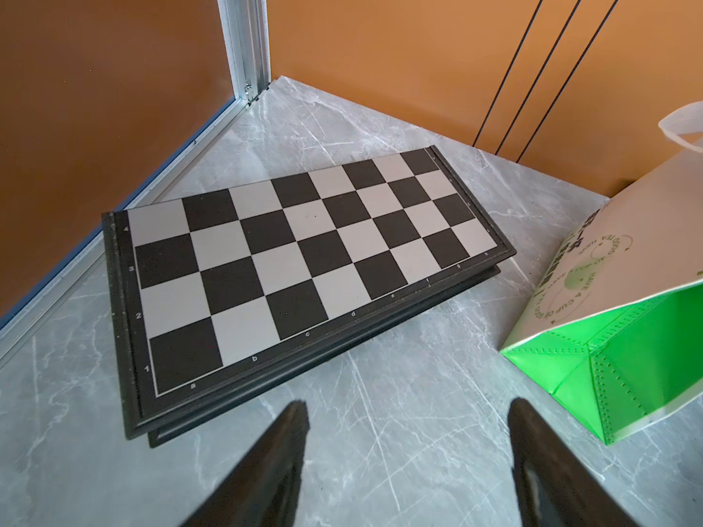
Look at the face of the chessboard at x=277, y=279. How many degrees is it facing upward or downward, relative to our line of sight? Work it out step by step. Normal (right, down, forward): x=0.10, y=-0.52, z=-0.85
Result: 29° upward
